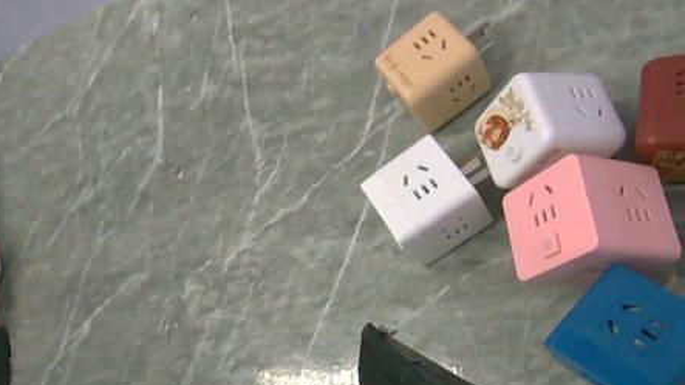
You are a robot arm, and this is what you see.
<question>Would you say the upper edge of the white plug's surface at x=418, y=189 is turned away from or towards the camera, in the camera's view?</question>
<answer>away</answer>
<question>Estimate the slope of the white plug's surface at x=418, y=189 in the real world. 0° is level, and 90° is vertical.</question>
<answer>1°</answer>
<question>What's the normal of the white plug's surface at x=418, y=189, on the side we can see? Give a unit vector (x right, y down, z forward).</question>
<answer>(-0.39, -0.39, -0.83)</answer>
